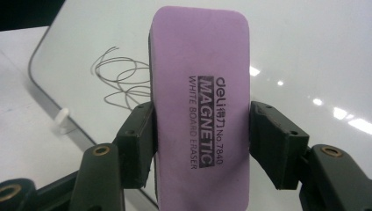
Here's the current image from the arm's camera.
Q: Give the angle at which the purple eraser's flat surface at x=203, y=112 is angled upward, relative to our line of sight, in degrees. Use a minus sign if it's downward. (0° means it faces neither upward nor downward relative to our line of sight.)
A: -3
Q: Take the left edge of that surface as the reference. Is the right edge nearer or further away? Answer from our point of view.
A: further away
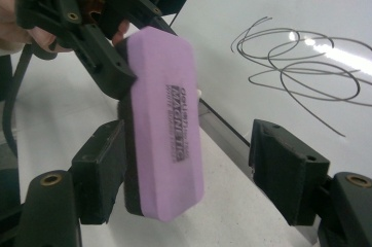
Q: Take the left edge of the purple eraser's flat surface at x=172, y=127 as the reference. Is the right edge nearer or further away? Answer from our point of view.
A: further away
